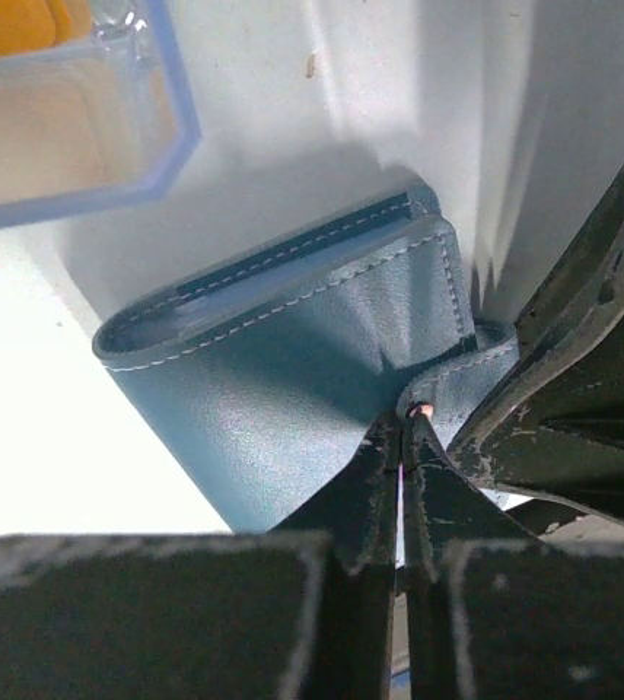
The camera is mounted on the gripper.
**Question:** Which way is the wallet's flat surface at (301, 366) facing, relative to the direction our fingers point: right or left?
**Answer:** Right

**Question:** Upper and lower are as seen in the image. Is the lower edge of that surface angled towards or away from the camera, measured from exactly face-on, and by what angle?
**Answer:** Away from the camera by 33°

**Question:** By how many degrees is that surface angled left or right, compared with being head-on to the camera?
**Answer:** Right by 16°

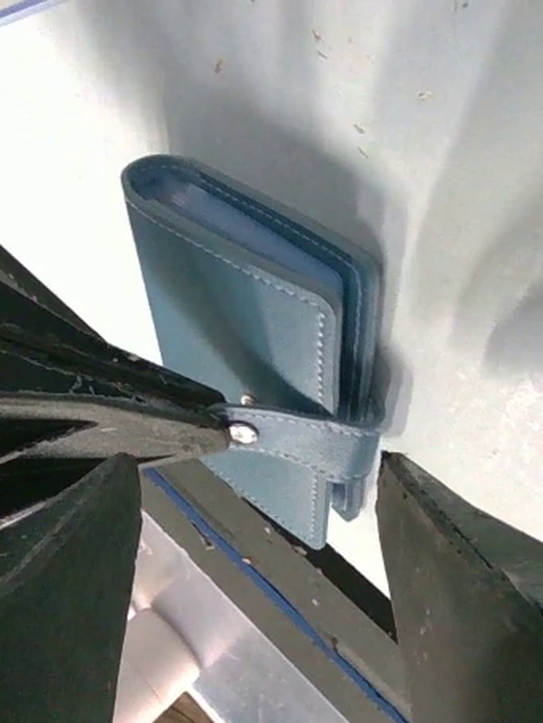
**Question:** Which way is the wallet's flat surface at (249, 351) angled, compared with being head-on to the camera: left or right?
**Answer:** Left

